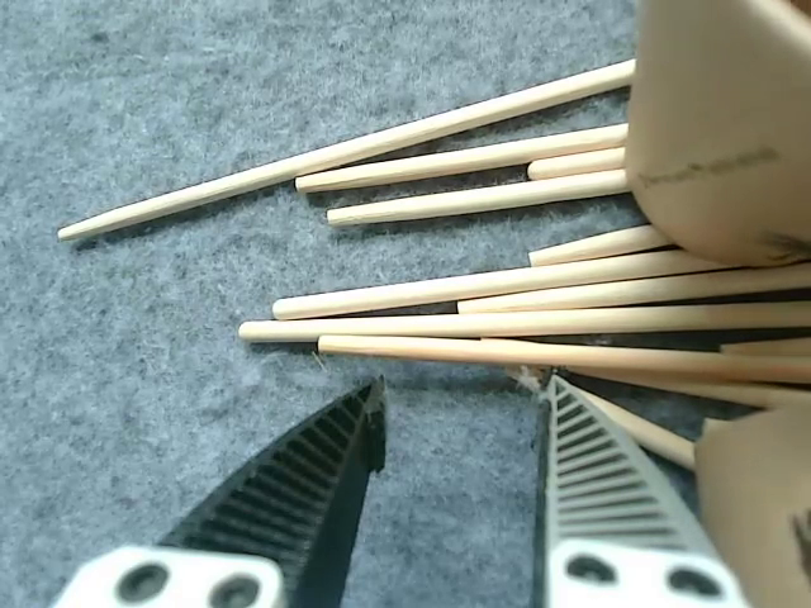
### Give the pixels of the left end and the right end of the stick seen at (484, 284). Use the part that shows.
(273, 311) and (721, 255)

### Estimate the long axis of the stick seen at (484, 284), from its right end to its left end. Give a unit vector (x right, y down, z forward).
x=-0.97, y=0.12, z=0.21

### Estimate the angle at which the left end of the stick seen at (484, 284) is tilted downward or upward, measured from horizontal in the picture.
7 deg down

